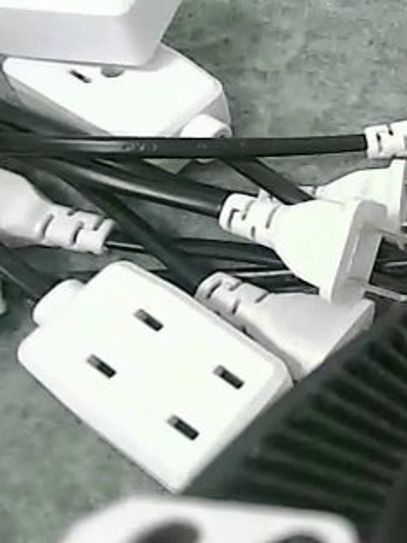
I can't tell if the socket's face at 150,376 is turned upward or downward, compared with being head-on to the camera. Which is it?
upward

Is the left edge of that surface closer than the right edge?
no

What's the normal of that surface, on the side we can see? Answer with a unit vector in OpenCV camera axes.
x=-0.28, y=-0.38, z=-0.88

